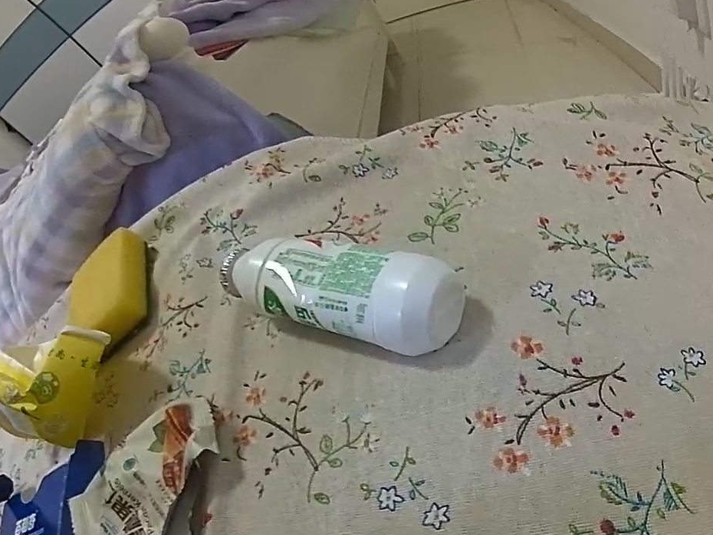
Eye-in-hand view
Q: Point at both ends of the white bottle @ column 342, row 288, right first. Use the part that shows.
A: column 460, row 320 and column 221, row 266
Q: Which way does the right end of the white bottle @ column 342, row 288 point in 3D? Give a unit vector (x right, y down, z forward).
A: (0.80, 0.17, -0.58)
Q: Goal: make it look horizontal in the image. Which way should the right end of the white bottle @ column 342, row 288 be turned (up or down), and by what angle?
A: Turn it up by 13 deg
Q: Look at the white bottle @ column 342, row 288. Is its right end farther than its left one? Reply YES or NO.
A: NO
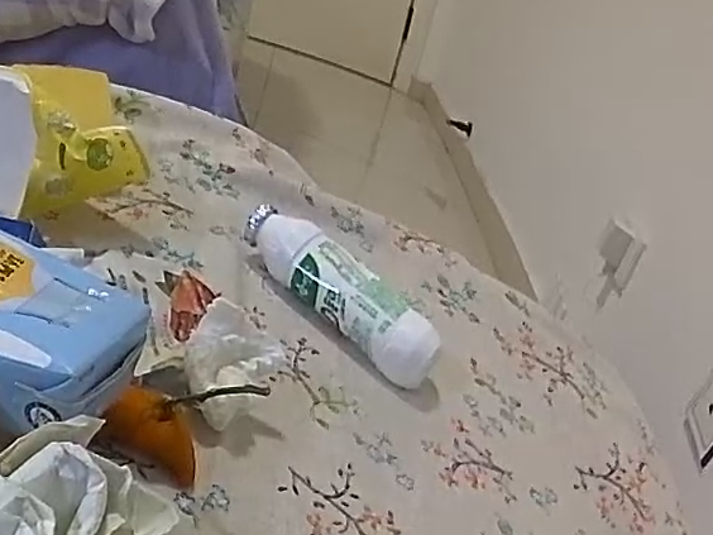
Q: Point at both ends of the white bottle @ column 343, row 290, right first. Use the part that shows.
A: column 429, row 372 and column 251, row 215
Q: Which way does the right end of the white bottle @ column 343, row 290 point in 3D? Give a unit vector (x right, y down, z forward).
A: (0.76, 0.59, -0.26)
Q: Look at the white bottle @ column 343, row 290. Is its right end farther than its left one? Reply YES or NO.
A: NO
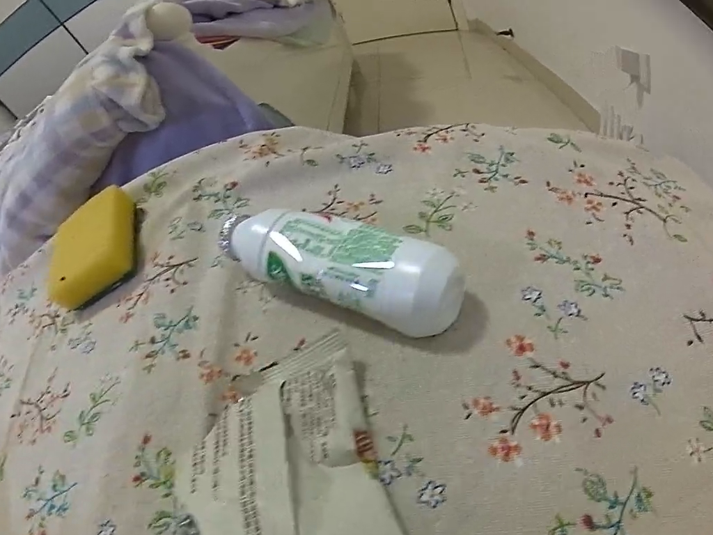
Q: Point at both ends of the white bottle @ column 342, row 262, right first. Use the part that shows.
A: column 459, row 310 and column 221, row 228
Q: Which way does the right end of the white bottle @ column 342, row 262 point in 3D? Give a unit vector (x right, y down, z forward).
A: (0.83, 0.29, -0.47)
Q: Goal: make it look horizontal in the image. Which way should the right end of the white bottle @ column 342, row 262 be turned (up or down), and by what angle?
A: Turn it up by 19 deg
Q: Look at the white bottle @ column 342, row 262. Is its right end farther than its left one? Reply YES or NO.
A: NO
